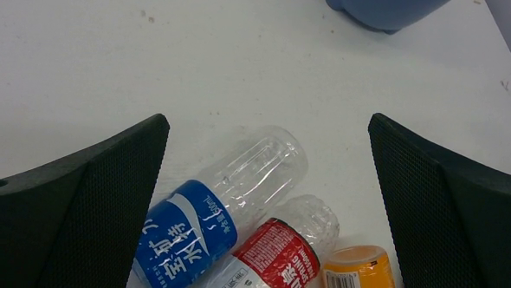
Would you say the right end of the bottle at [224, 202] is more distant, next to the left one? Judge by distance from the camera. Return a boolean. True
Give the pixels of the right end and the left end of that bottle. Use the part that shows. [295, 139] and [138, 277]
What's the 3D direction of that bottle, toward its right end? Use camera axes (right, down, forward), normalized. [0.64, -0.49, 0.59]
